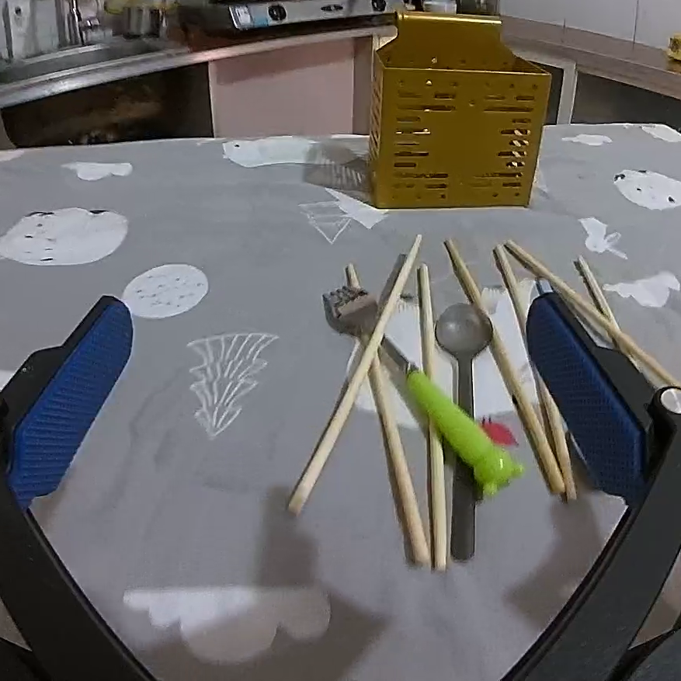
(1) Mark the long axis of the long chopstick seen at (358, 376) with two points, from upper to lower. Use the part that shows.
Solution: (419, 235) and (290, 512)
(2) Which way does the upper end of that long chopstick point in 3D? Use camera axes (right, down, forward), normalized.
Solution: (0.36, -0.72, 0.60)
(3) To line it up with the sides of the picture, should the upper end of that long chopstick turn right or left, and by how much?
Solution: turn it left by 25°
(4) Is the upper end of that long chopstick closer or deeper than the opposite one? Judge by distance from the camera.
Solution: deeper
